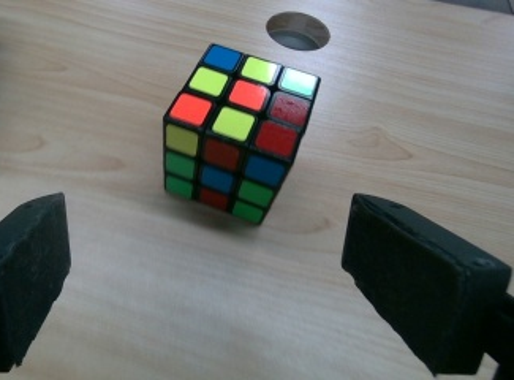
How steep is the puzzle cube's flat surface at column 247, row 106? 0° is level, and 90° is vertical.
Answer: 1 deg.
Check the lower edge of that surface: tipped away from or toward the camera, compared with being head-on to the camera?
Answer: Toward.
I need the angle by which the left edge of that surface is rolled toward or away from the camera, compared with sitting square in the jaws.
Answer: Toward by 1 deg.
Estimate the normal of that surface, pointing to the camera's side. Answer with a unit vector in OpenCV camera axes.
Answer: (0.22, -0.49, -0.85)
